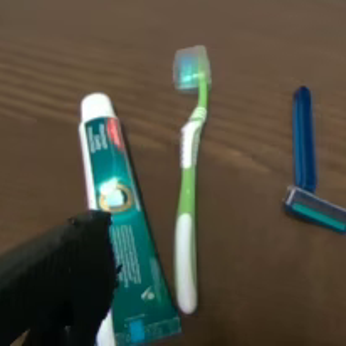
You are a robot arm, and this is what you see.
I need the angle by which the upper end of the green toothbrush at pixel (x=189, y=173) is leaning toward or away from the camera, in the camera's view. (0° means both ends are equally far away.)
Away by 45°
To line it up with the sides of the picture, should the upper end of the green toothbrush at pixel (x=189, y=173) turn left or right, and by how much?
Turn it left by 4°
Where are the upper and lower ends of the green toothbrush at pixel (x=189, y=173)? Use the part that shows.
(x=198, y=46) and (x=180, y=314)
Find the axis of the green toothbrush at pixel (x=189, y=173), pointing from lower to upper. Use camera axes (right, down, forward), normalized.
(0.04, -0.73, 0.68)
